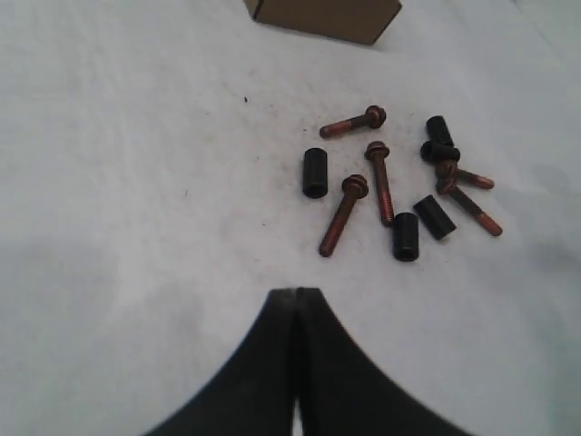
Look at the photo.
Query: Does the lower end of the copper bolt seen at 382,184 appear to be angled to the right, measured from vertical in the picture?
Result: Yes.
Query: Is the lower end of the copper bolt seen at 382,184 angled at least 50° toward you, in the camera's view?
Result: No.
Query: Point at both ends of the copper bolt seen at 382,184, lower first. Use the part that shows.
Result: 389,226 and 374,141
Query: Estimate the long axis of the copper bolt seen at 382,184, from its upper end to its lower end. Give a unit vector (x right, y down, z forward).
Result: [0.04, 0.88, -0.47]
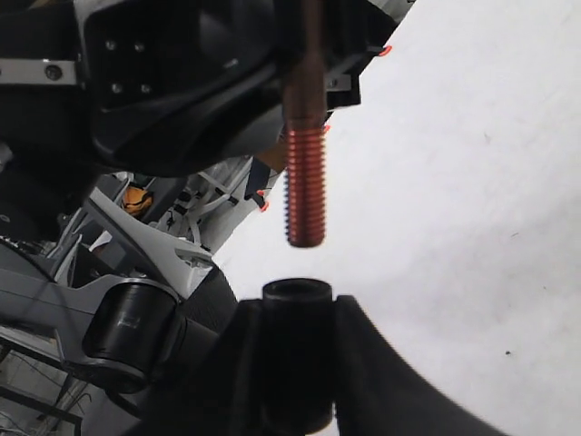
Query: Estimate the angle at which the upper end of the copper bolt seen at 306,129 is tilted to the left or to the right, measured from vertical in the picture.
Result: Right by 2°.
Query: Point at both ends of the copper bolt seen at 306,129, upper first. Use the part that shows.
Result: 311,0 and 301,247
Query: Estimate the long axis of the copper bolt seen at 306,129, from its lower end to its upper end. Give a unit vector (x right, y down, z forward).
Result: [0.03, -0.96, -0.28]
